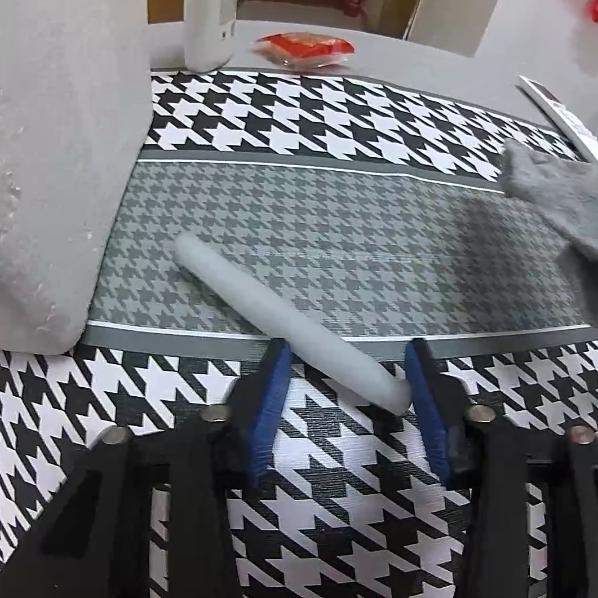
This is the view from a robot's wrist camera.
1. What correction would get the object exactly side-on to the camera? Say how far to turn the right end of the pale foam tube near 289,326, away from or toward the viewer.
turn it 13° away from the viewer
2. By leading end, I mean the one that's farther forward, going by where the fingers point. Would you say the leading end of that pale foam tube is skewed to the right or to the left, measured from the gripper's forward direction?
to the left
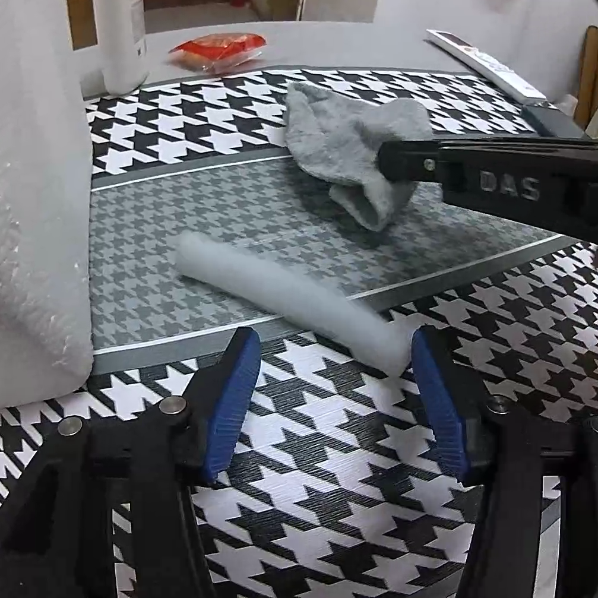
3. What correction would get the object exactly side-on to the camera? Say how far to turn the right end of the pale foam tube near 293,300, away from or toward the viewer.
turn it 12° away from the viewer
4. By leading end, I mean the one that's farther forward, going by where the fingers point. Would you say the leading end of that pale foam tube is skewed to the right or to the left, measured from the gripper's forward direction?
to the left
